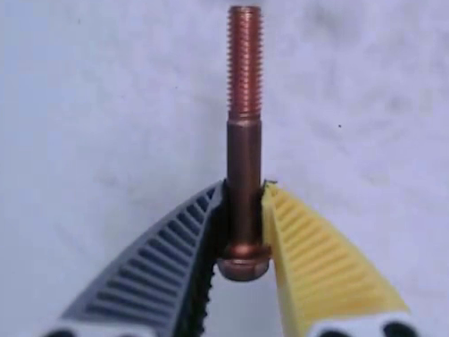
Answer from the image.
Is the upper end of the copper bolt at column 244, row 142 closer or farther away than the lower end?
Closer

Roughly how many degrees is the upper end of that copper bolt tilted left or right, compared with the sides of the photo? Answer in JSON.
{"direction": "none", "degrees": 0}

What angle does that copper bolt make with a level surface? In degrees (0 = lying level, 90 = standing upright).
7 degrees

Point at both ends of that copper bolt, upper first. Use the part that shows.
column 244, row 6 and column 244, row 281

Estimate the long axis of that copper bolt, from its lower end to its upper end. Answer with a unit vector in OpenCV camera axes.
(-0.01, -0.97, -0.26)

